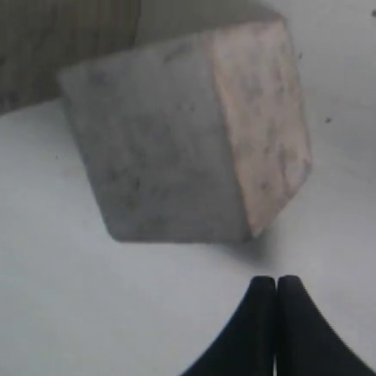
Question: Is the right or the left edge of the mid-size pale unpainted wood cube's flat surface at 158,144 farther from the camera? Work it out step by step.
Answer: Normal (right, down, forward): (-0.54, 0.38, -0.75)
Result: The left edge

